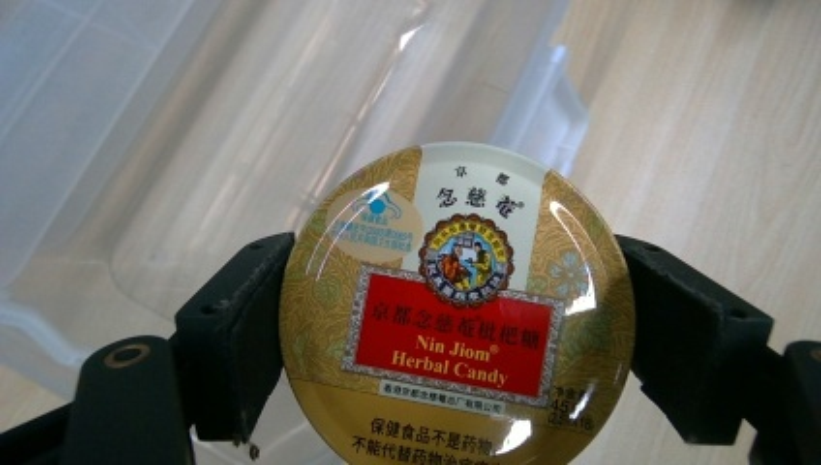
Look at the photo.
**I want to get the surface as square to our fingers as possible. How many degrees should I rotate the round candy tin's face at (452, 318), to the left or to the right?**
Turn it right by 2 degrees.

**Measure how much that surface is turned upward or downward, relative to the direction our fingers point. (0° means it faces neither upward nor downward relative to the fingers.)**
Up by 21 degrees.

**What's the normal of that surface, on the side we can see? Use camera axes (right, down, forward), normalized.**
x=-0.03, y=-0.07, z=-1.00

